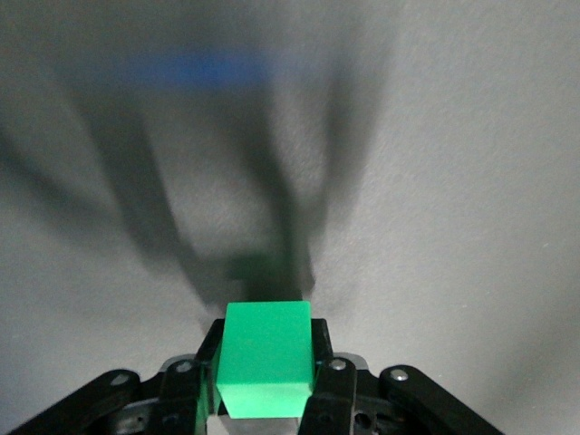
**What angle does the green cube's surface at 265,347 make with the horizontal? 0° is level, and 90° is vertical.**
85 deg

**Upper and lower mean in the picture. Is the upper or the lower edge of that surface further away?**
The upper edge

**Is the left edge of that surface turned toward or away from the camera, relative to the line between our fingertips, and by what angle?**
2 deg toward the camera

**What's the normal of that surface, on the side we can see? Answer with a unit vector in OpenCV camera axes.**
[0.01, -0.73, -0.69]

